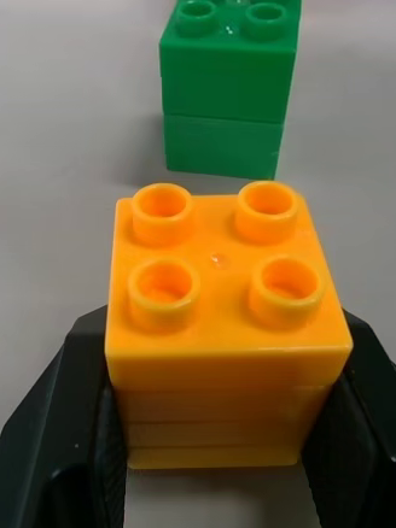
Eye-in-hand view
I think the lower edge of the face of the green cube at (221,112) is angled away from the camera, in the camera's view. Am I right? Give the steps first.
Normal (right, down, forward): x=-0.20, y=0.78, z=-0.59
Result: Yes.
